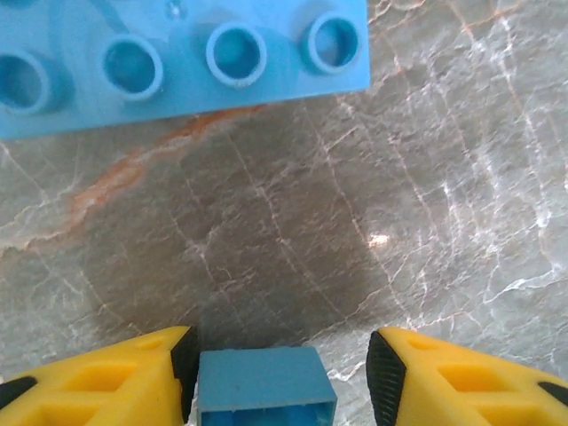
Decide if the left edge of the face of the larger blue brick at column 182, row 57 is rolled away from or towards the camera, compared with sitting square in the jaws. Towards the camera
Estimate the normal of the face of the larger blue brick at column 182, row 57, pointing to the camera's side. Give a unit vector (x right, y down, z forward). [0.19, 0.31, -0.93]
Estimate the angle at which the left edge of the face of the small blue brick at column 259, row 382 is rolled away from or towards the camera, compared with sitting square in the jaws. 7° towards the camera
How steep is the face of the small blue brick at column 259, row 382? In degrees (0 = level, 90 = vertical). 87°
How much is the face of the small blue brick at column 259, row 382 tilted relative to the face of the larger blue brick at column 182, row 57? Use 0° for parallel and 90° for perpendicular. 87°
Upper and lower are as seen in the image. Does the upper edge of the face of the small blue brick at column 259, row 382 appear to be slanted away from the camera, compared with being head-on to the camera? Yes
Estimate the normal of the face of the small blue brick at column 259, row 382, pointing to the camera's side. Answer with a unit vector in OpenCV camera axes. [0.11, -0.96, -0.24]
